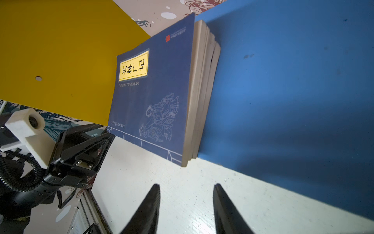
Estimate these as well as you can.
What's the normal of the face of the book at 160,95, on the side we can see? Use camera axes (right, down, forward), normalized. [-0.66, -0.06, -0.75]
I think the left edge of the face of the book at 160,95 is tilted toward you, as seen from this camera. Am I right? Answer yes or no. no
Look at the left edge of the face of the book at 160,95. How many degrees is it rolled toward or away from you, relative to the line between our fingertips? away by 42°
